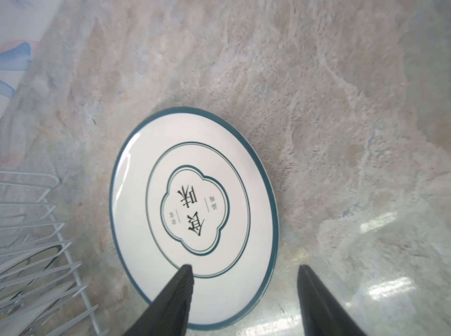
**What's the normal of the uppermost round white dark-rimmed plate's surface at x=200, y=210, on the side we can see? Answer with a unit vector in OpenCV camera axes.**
x=-0.47, y=0.00, z=-0.88

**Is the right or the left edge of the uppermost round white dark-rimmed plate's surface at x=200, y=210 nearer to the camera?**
The right edge

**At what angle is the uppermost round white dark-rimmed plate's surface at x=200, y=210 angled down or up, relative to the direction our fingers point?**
27° up

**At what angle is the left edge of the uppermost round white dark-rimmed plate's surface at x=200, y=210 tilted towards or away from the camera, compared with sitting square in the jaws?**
23° away from the camera

